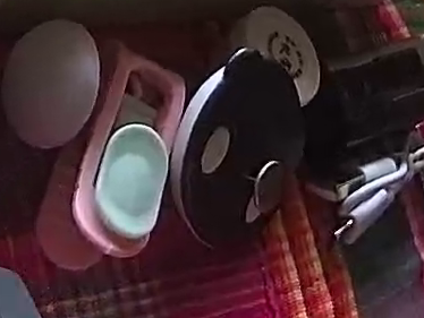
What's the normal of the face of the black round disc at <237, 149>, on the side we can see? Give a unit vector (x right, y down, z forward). [0.74, 0.28, -0.61]
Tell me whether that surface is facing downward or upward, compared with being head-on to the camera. Down
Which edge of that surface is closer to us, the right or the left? Left
